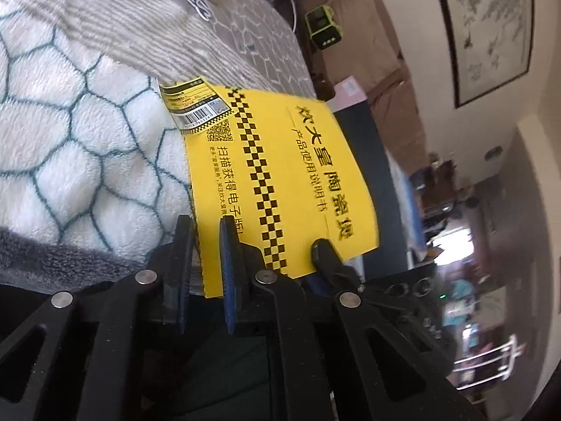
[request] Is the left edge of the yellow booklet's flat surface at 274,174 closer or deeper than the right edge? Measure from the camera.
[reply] closer
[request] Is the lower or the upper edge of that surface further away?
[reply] upper
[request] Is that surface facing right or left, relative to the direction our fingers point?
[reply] right
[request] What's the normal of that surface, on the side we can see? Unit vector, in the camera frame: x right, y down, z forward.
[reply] (0.52, -0.23, -0.82)
